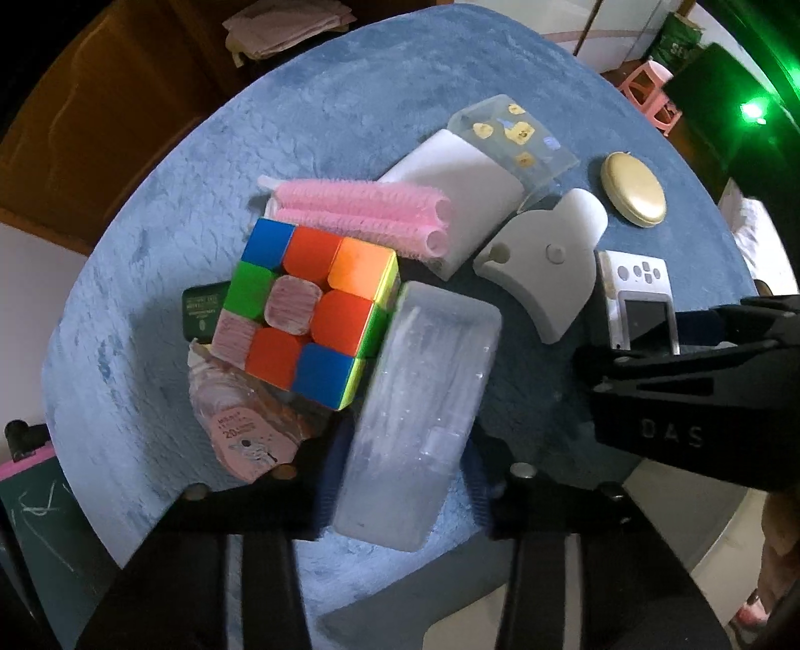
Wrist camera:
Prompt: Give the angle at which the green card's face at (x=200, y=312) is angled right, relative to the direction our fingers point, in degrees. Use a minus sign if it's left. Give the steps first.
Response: Normal (right, down, forward): x=-0.12, y=-0.06, z=-0.99
Fingers: x=-0.01, y=-0.23, z=0.97
Result: -8

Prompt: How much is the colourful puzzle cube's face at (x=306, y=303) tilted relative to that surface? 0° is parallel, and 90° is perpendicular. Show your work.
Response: Normal (right, down, forward): x=-0.06, y=-0.11, z=-0.99
Other normal: x=-0.12, y=-0.06, z=-0.99
Result: 5°

